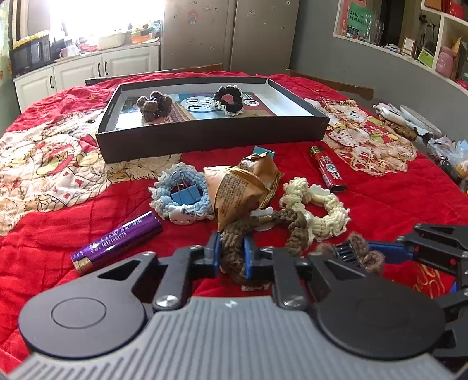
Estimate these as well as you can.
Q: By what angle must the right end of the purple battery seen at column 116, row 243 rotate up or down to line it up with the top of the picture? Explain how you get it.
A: Ends: right column 157, row 218; left column 75, row 268
Result: Turn it down by 31 degrees.
